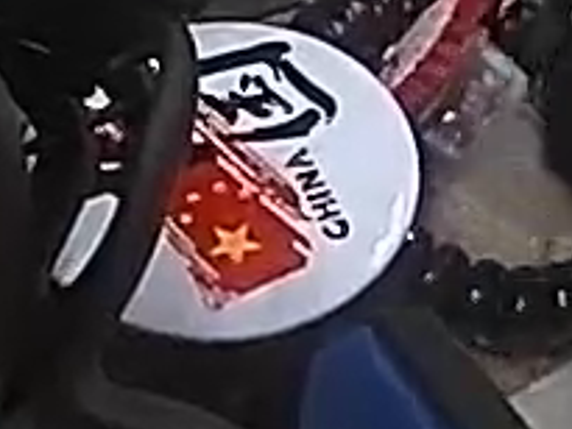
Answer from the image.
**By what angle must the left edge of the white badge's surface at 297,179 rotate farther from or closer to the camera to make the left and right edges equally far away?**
turn it 10 deg farther from the camera

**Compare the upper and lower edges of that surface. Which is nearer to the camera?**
the lower edge

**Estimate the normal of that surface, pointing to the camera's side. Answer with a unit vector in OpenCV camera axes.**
x=0.14, y=-0.59, z=-0.79

